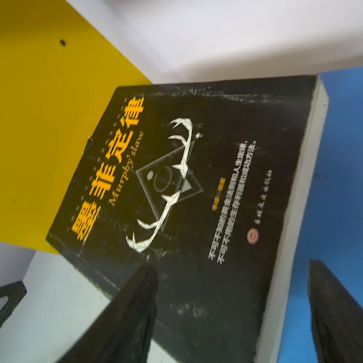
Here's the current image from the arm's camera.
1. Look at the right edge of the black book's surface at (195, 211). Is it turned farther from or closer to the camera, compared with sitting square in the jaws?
Closer.
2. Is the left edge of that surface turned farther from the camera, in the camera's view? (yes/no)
Yes.
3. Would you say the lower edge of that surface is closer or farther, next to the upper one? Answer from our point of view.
Closer.
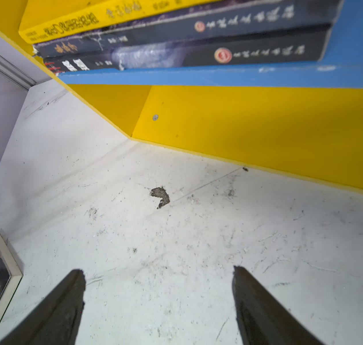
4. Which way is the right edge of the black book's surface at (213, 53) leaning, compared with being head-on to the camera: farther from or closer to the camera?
Closer.
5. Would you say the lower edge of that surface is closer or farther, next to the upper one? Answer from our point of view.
Farther.
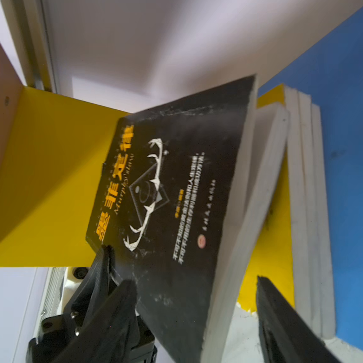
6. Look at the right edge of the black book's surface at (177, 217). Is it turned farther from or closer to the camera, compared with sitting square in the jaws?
Closer.
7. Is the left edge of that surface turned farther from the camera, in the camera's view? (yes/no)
Yes.
